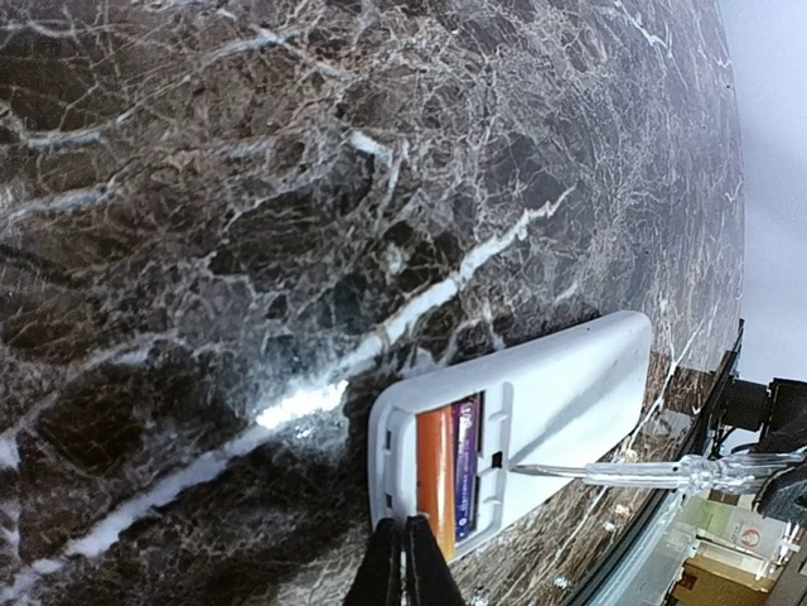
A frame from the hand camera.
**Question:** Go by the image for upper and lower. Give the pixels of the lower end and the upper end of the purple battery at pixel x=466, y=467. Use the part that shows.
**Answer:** x=462, y=539 and x=467, y=394

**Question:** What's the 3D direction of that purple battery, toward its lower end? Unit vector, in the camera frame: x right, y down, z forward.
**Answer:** [0.04, 0.98, 0.18]

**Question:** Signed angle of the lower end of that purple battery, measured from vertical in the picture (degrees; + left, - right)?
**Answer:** 2

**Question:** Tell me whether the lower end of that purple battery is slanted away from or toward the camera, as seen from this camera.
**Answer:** Away from the camera.

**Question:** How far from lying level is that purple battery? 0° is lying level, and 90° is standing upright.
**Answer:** 0 degrees.

